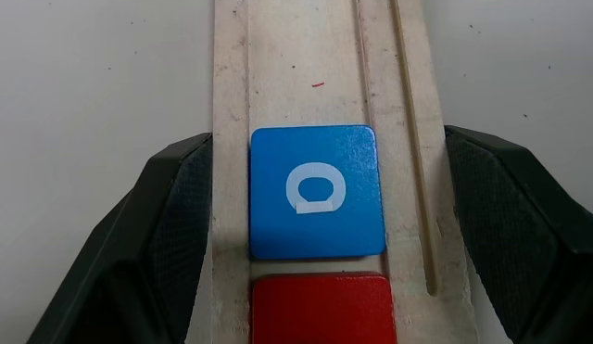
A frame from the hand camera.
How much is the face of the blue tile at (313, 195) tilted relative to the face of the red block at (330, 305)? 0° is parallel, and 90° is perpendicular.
8 deg
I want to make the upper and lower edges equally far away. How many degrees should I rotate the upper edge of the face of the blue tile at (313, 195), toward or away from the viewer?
turn it 4 deg toward the viewer
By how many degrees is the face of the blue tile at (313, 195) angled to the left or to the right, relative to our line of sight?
0 deg
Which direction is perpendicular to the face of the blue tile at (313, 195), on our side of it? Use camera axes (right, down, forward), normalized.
(-0.04, -0.14, -0.99)
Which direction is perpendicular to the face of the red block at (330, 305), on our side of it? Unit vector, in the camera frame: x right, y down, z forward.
(-0.01, -0.27, -0.96)
